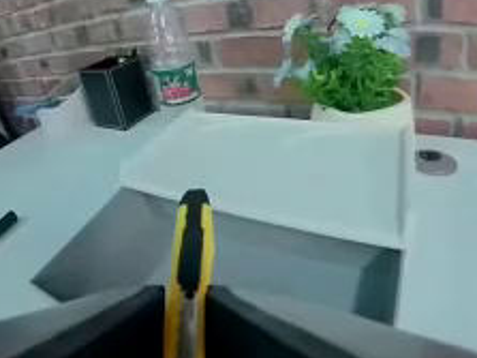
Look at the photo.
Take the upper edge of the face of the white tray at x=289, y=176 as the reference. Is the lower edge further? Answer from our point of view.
no
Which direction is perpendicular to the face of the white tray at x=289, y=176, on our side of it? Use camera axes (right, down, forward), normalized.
[-0.11, -0.80, -0.59]
